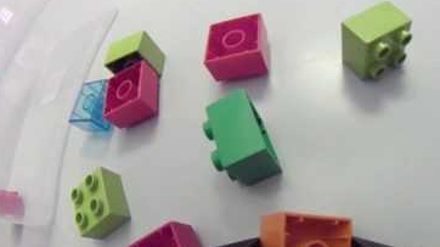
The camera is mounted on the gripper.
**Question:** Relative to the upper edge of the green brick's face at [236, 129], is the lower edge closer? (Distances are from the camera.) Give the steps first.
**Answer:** Normal (right, down, forward): x=-0.39, y=-0.43, z=-0.82
Result: yep

